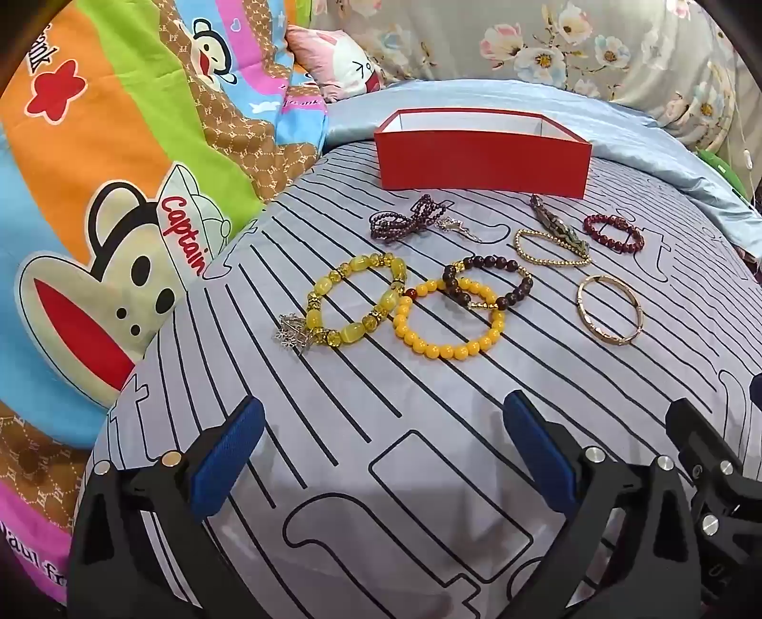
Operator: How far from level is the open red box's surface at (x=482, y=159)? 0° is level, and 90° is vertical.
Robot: 90°
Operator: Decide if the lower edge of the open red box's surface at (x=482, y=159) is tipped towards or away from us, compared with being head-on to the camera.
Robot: away
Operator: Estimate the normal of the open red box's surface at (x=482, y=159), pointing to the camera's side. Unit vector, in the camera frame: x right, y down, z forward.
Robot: (-0.18, 0.74, -0.65)
